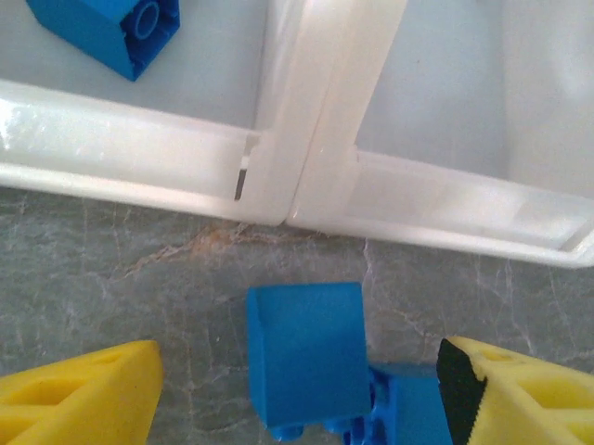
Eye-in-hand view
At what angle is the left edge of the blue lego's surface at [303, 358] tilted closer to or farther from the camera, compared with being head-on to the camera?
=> 15° closer
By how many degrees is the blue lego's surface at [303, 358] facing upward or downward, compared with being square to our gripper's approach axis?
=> 37° up
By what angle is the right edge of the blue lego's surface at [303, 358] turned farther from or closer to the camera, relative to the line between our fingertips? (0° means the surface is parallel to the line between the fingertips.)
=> 15° farther
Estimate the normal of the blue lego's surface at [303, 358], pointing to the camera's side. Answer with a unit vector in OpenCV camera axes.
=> (0.24, -0.20, -0.95)
